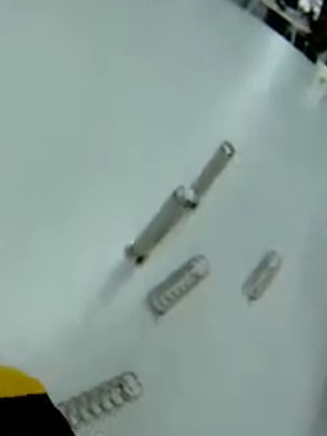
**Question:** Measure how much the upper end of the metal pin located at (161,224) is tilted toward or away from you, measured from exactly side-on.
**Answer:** toward by 40 degrees

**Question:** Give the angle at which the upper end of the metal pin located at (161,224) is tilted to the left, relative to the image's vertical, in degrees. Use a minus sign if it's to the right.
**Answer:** -40

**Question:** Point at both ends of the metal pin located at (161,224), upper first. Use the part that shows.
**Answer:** (191,187) and (130,259)

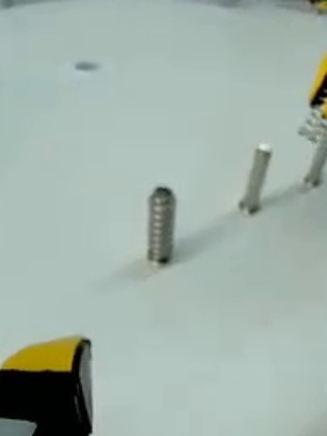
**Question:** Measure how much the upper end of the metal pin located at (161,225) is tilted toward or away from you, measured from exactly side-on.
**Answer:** toward by 45 degrees

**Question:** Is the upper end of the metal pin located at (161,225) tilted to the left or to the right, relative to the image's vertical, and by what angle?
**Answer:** right by 3 degrees

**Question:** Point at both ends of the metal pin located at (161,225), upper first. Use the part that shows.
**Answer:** (163,187) and (159,264)

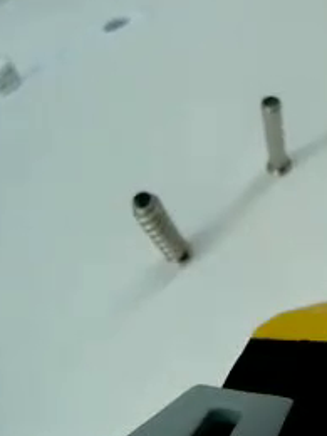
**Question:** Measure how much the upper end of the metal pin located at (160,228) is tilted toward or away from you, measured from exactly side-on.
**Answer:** toward by 51 degrees

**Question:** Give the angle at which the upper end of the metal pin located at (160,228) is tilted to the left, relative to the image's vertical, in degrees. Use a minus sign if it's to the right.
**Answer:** 35

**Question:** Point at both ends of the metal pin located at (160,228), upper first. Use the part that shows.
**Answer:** (137,194) and (184,261)

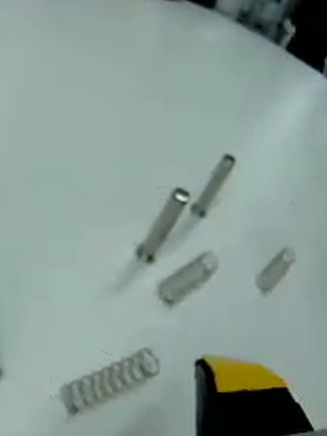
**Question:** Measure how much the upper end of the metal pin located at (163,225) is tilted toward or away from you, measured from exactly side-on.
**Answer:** toward by 40 degrees

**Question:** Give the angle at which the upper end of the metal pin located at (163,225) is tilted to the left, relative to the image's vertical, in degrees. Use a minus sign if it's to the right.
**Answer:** -30

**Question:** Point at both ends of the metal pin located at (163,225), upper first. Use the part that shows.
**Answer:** (183,189) and (142,260)

